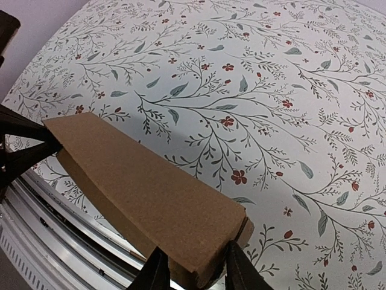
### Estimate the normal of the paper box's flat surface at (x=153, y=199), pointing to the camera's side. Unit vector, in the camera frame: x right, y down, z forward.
[0.13, -0.87, -0.48]

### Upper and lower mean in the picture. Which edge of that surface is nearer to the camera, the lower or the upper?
The lower edge.

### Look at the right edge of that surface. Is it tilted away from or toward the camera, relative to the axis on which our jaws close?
Away from the camera.

